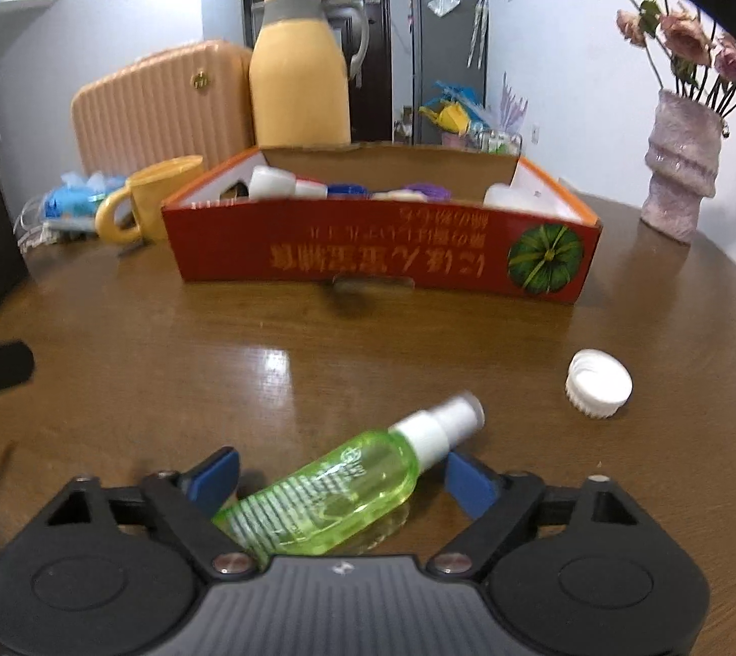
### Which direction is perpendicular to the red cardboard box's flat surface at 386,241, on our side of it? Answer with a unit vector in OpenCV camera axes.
[-0.10, 0.65, -0.75]

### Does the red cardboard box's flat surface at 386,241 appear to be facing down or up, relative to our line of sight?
Down.

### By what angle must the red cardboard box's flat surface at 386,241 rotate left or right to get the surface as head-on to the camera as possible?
Turn it 4° right.

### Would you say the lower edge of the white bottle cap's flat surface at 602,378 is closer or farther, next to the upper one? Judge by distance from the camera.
Closer.

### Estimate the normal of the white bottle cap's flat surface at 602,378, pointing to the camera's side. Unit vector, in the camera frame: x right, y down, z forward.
[-0.04, -0.74, -0.68]

